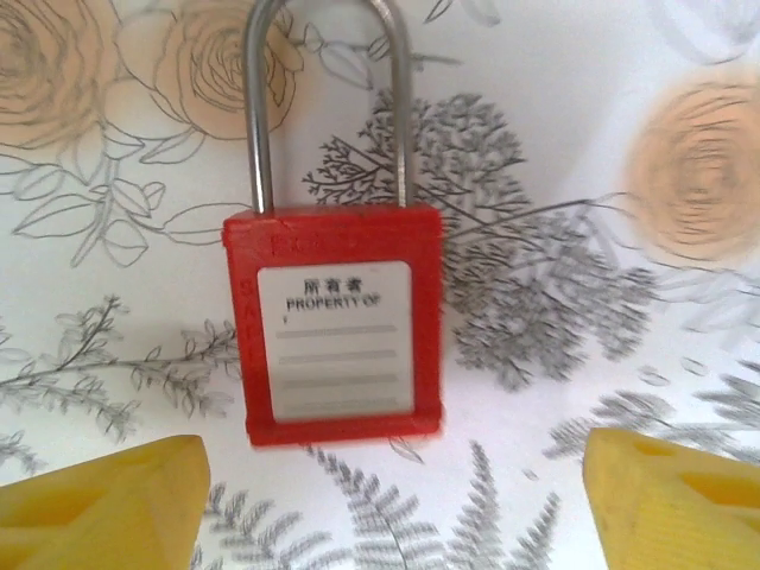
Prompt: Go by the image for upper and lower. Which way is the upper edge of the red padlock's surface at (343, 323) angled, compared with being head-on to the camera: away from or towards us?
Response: Towards

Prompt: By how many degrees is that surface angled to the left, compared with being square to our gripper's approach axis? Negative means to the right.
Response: -5

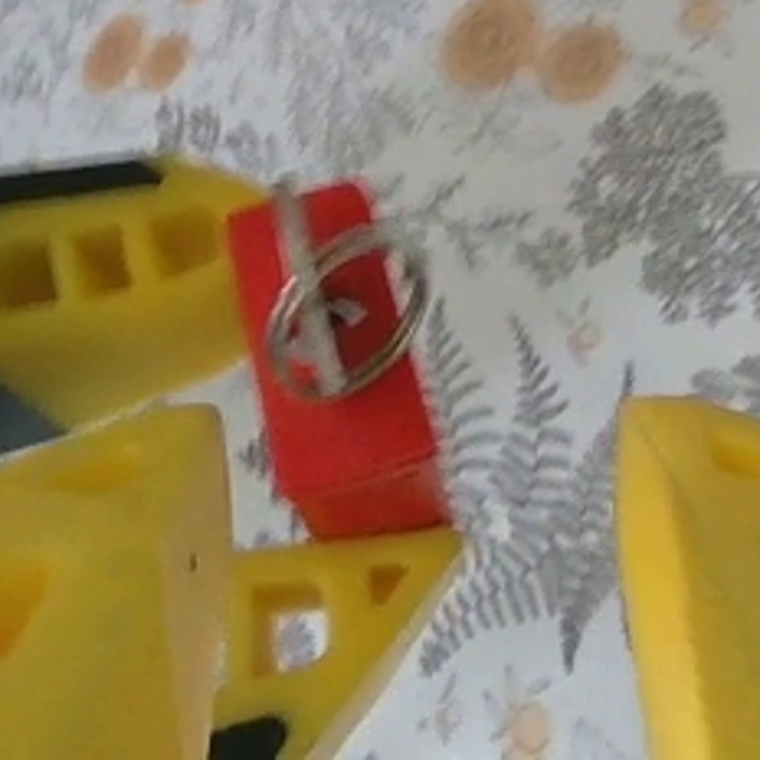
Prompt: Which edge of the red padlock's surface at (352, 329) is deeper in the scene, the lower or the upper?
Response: Upper

